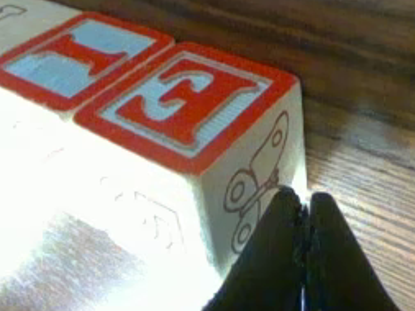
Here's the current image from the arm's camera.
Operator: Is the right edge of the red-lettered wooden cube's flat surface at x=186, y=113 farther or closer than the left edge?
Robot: closer
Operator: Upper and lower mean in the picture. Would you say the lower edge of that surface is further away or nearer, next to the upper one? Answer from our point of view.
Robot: nearer
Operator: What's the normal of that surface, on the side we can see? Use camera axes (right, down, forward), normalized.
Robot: (-0.15, -0.72, -0.68)
